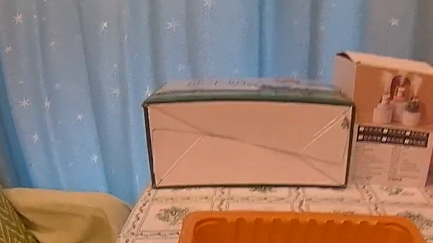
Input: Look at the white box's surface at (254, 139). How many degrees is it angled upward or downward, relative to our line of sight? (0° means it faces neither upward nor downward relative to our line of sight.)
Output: 15 degrees down
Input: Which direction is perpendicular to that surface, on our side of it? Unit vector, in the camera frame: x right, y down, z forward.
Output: (-0.06, 0.21, -0.98)
